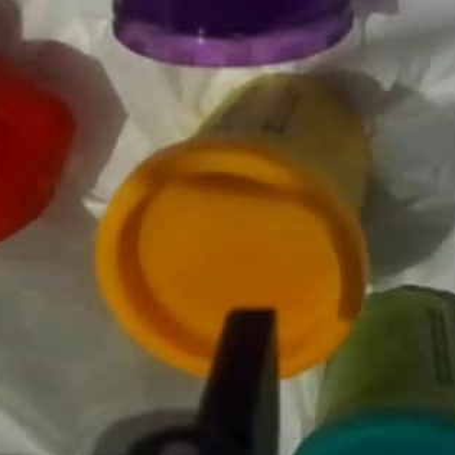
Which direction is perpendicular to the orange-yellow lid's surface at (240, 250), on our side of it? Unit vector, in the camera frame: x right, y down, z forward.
[-0.29, 0.51, -0.81]
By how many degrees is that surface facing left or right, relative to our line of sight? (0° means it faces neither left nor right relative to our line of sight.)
19 deg left
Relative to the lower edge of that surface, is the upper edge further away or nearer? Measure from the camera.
Nearer
